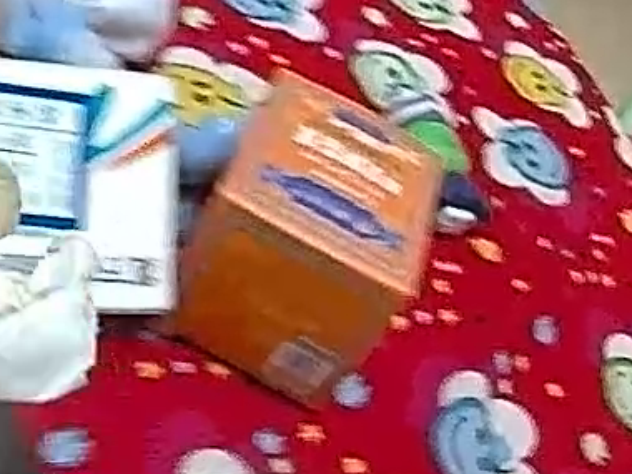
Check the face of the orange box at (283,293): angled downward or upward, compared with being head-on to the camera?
Down.

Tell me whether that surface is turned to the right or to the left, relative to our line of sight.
Left.

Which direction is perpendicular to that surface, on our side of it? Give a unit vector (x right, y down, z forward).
[-0.21, 0.61, -0.77]

